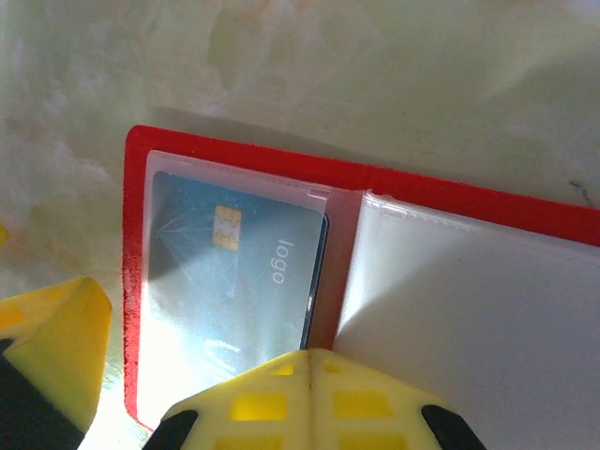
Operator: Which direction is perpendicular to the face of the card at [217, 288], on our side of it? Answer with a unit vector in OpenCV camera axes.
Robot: x=-0.43, y=0.20, z=-0.88
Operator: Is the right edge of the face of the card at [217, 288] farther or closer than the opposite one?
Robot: closer
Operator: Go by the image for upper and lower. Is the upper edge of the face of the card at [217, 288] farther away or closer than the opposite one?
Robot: closer
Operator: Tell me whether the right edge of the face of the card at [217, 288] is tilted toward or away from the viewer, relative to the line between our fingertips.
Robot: toward
